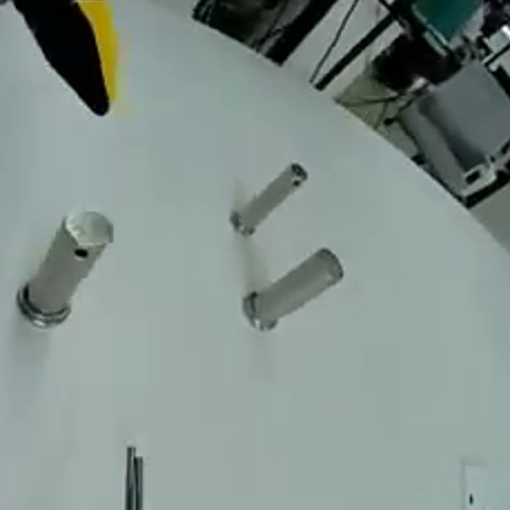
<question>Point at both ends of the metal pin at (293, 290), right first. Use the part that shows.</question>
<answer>(338, 260) and (248, 319)</answer>
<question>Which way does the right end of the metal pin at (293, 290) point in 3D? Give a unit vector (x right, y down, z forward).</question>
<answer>x=0.63, y=-0.50, z=-0.59</answer>
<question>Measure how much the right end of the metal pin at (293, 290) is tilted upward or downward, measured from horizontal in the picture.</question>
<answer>upward by 34 degrees</answer>
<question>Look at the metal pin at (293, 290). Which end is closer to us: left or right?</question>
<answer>the right end</answer>
